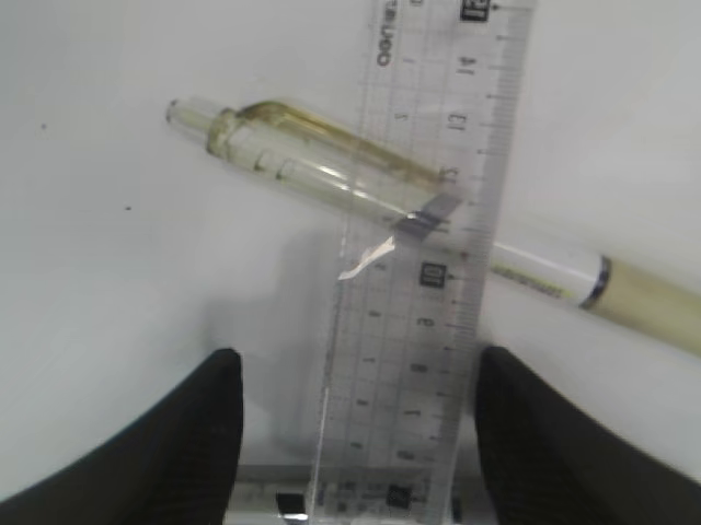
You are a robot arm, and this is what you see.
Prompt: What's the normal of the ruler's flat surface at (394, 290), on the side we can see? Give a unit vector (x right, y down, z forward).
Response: x=-0.21, y=0.16, z=-0.96

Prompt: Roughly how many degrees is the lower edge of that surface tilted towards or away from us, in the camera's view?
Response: Away by 12°.

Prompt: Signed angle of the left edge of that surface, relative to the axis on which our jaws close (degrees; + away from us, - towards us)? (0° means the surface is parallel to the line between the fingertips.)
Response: 12

